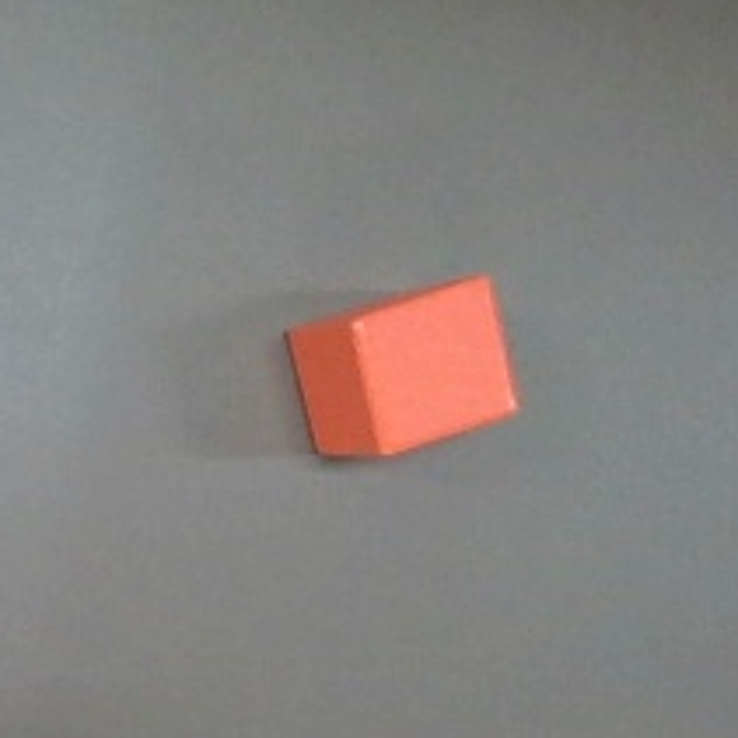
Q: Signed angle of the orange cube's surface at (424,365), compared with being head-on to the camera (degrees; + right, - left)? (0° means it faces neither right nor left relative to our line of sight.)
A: 31
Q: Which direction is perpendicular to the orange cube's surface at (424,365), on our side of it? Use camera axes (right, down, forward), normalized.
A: x=0.48, y=-0.02, z=-0.88
